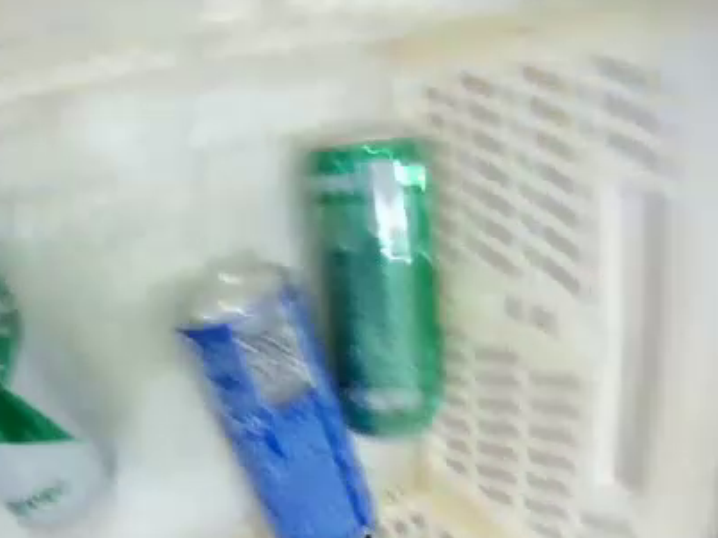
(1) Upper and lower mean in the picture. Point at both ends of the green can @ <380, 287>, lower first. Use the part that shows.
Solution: <392, 435> and <359, 141>
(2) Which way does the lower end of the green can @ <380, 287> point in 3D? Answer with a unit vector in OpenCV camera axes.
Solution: (0.11, 0.99, 0.05)
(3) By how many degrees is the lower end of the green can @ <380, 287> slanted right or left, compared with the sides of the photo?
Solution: 6° right
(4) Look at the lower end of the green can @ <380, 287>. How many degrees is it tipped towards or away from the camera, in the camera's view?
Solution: 5° away
